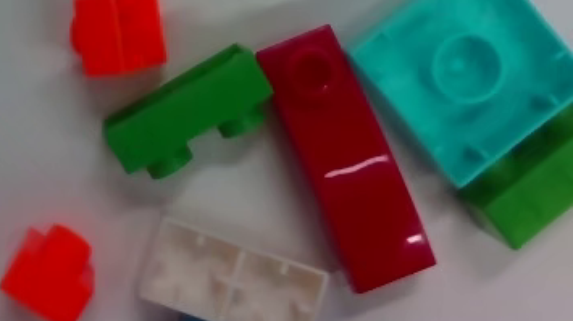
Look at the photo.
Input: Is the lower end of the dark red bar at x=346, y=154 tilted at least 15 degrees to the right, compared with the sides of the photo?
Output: yes
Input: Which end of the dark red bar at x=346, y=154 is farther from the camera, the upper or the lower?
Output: the lower end
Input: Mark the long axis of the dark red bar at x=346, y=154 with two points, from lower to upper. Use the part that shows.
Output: x=400, y=280 and x=295, y=37
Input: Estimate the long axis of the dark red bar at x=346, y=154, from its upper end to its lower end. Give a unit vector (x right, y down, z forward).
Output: [0.36, 0.91, 0.21]
